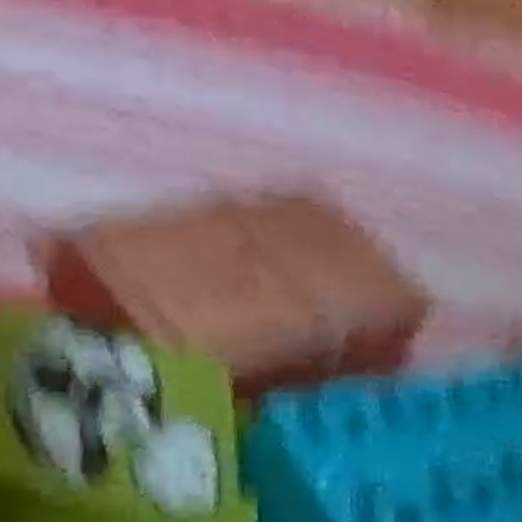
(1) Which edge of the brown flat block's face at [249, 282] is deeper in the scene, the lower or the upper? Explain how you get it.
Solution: Normal (right, down, forward): x=0.40, y=-0.73, z=-0.56
Result: the upper edge
